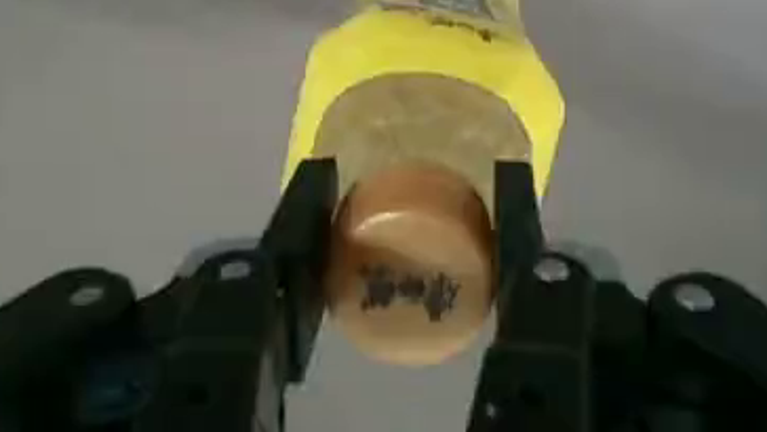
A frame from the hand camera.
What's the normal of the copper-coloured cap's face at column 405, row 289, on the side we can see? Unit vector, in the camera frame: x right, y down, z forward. x=-0.02, y=0.41, z=-0.91
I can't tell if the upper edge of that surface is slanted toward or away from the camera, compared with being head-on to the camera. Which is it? toward
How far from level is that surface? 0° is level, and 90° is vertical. 3 degrees
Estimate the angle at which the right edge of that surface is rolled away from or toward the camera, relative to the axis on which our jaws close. 5 degrees away
